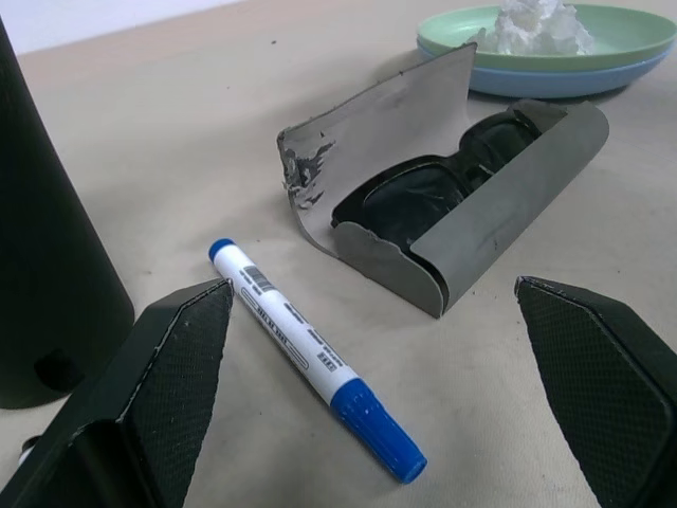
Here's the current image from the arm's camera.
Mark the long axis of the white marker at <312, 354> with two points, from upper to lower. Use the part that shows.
<217, 241> and <416, 476>
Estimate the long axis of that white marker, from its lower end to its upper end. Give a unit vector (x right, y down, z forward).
x=-0.59, y=-0.51, z=0.63
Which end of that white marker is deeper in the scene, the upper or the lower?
Upper.
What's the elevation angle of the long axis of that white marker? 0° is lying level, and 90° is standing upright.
1°.
